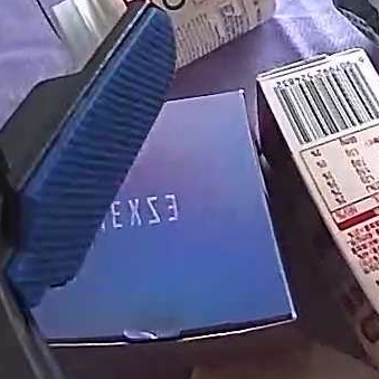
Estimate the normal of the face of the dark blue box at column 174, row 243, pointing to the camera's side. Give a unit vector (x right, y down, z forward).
x=-0.20, y=-0.39, z=-0.90
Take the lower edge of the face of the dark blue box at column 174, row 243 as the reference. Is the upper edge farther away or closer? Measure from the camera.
farther away
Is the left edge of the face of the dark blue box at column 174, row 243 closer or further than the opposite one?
further
